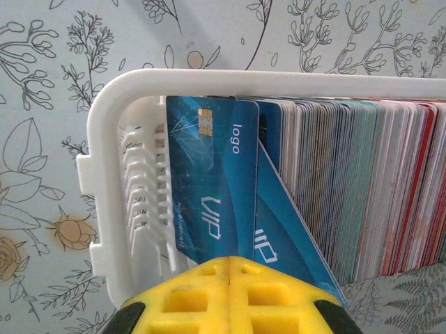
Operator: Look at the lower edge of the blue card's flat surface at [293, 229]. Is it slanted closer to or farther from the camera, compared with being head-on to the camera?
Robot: Farther
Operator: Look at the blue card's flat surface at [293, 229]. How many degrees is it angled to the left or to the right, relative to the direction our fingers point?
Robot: Left by 8°
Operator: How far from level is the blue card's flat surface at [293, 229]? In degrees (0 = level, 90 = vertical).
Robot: 25°
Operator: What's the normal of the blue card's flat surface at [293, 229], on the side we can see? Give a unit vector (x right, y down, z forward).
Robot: [-0.13, 0.26, -0.96]
